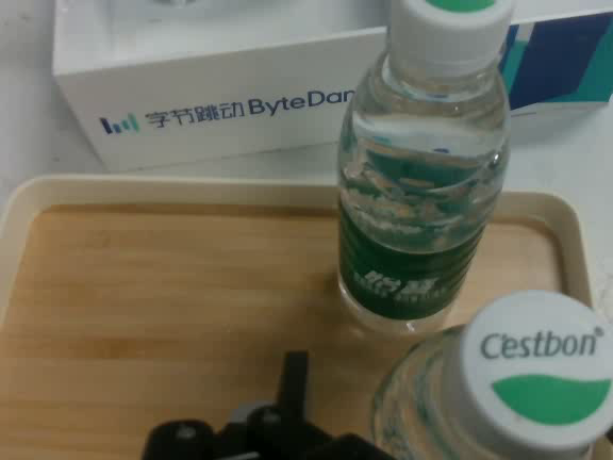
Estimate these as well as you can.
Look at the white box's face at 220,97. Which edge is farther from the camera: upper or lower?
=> Lower.
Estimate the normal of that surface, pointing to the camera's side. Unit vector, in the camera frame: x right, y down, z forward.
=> (0.15, 0.85, -0.50)
